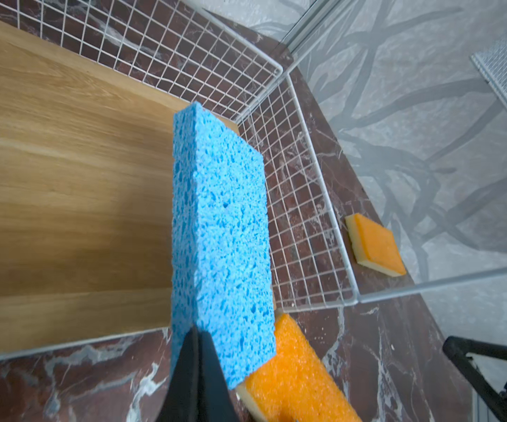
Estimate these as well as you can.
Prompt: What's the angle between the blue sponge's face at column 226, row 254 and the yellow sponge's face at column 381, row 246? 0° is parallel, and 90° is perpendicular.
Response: 19 degrees

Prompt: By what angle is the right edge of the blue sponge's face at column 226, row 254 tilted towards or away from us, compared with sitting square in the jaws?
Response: away by 48 degrees

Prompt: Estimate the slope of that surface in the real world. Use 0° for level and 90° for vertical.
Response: 19 degrees

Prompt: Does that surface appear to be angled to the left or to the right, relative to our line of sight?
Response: right

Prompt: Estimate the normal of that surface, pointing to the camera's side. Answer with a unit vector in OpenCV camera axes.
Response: x=0.88, y=-0.16, z=-0.45

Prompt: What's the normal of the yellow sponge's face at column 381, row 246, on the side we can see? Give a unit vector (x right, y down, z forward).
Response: x=0.68, y=-0.35, z=-0.64

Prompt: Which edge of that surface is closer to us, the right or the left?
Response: left

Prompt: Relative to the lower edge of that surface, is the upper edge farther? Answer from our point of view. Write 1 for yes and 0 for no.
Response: 1

